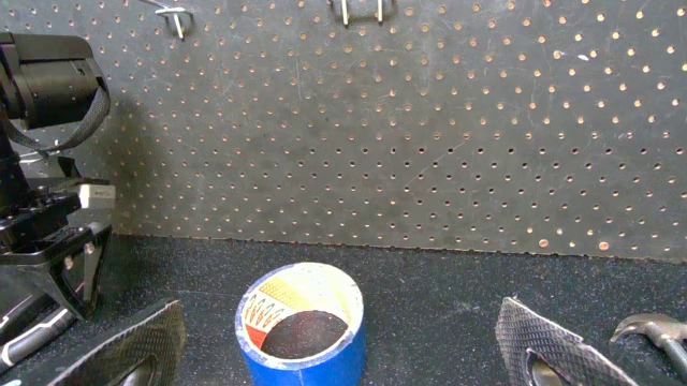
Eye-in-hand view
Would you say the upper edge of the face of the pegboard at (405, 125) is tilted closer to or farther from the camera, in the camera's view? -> closer
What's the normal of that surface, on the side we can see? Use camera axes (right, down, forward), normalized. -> x=-0.17, y=0.34, z=-0.92
